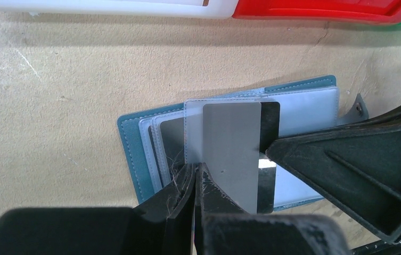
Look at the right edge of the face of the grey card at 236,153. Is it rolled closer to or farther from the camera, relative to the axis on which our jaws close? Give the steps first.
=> Normal (right, down, forward): [0.16, 0.23, -0.96]
Line between the fingertips: [1.00, 0.01, -0.03]
Result: farther
